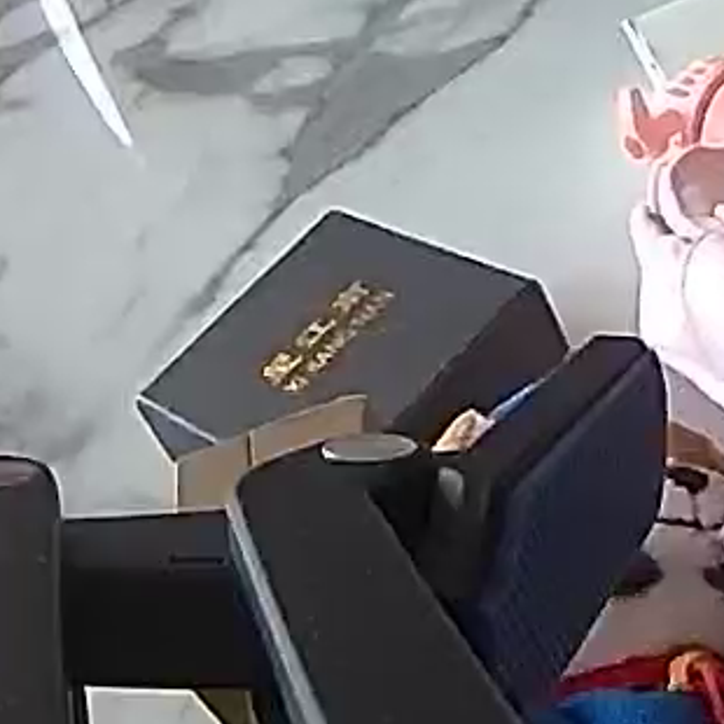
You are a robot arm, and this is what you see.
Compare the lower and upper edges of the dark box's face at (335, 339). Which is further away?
Upper.

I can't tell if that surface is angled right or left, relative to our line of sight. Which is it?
Left.

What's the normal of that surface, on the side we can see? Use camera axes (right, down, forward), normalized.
[-0.39, -0.70, -0.60]

